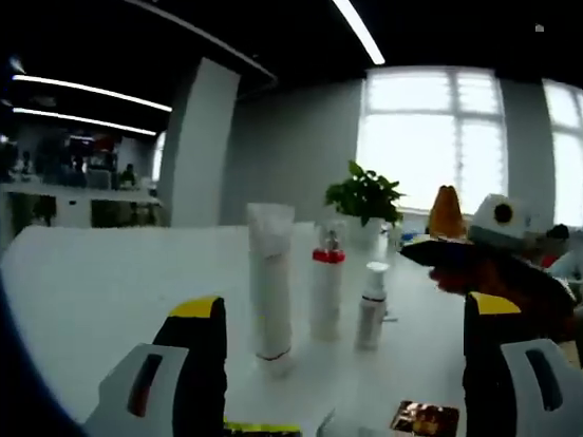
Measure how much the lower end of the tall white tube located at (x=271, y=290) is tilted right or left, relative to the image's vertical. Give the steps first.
Ends: lower (x=277, y=374); upper (x=272, y=204)
Result: Right by 2°.

